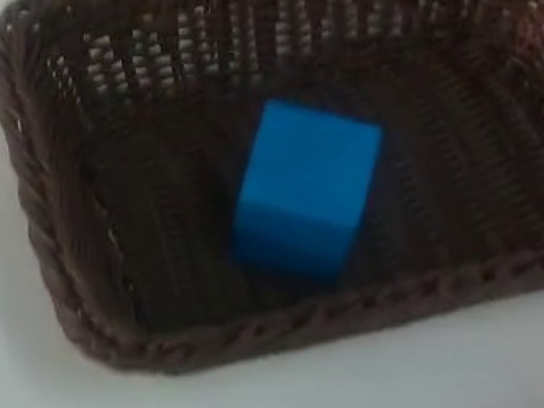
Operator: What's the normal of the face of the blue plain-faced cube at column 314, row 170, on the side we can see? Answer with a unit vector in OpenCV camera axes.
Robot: [0.13, -0.53, -0.84]
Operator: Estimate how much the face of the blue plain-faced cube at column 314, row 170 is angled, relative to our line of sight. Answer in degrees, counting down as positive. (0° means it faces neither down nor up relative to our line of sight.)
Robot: -34
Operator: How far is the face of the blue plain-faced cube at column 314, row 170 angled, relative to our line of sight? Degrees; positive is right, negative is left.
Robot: 12
